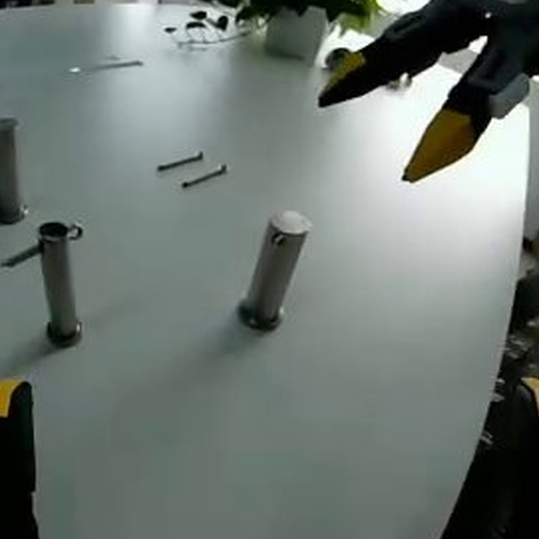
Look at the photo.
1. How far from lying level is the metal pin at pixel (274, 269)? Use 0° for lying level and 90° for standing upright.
89 degrees
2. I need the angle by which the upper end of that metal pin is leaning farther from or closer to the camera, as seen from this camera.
40 degrees closer
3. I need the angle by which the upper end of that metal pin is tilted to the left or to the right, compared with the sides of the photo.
17 degrees right
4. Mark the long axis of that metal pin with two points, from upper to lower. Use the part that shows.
(292, 210) and (255, 328)
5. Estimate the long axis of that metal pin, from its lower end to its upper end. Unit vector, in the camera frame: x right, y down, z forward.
[0.22, -0.74, -0.63]
